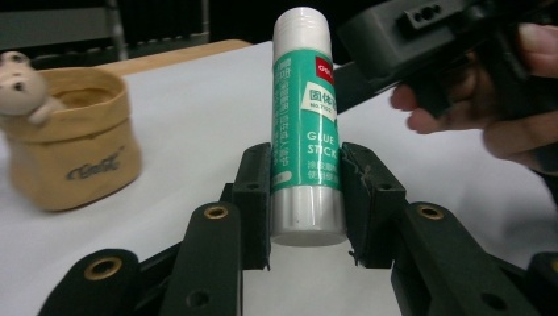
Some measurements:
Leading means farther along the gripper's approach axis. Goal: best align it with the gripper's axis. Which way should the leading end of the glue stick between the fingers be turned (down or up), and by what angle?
turn it down by 50°
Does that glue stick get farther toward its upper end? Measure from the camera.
yes
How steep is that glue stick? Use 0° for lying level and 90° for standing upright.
30°
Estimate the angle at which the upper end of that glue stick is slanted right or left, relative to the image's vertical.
left by 1°
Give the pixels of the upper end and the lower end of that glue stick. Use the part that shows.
(302, 7) and (306, 245)
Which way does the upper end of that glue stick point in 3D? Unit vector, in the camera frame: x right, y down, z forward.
(0.02, -0.92, 0.39)
